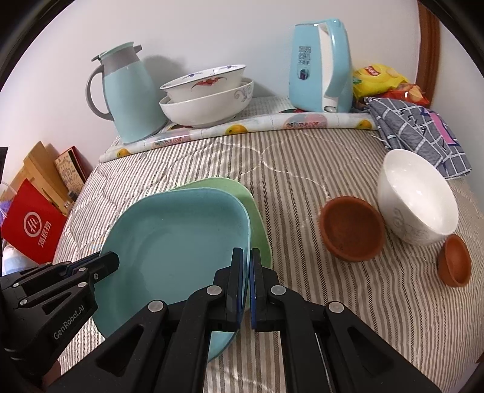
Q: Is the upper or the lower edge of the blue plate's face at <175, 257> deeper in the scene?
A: The upper edge
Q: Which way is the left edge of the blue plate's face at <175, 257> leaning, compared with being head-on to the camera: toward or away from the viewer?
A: Away from the viewer
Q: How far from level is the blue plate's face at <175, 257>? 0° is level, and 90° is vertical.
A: 5°
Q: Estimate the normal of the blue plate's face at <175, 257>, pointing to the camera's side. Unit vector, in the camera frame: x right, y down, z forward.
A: (-0.17, -0.57, -0.80)
